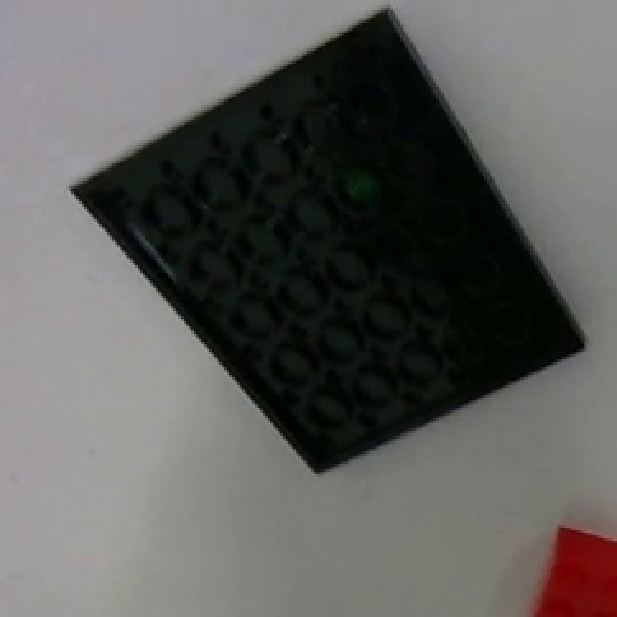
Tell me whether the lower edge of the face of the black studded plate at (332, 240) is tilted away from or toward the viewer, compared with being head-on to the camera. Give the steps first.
Normal (right, down, forward): (-0.27, 0.38, -0.88)
Result: away
